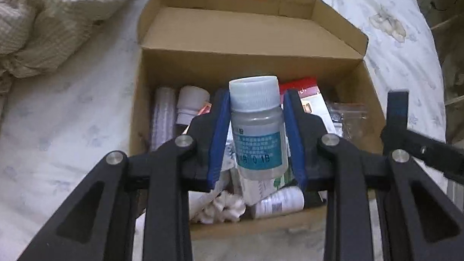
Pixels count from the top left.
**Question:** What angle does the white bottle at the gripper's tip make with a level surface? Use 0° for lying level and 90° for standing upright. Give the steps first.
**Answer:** Ends: lower (264, 179); upper (253, 77)
Axis, upper to lower (right, down, forward): [0.11, 0.96, 0.26]
Up: [0.14, -0.27, -0.95]
Result: 30°.

